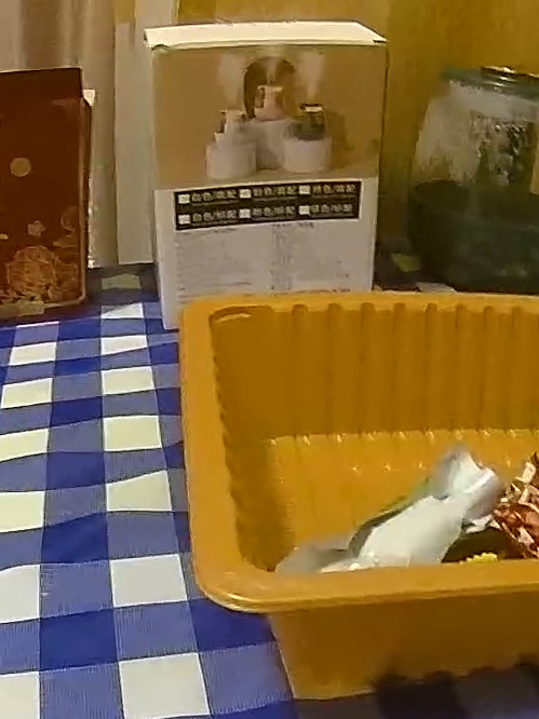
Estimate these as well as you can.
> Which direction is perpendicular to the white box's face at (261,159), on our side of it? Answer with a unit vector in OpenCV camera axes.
x=0.17, y=0.43, z=-0.89
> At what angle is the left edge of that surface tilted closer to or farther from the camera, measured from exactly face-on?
9 degrees closer
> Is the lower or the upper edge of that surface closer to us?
Upper
